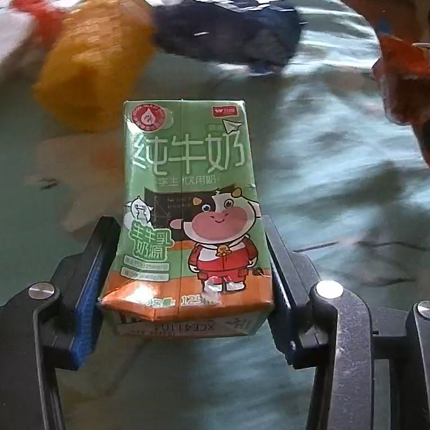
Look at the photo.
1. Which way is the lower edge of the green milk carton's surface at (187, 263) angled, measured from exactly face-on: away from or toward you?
Toward me
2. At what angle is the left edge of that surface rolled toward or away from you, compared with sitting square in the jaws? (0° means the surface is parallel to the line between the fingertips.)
3° away from me
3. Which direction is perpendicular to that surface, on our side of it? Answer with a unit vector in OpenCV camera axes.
(0.02, -0.56, -0.83)
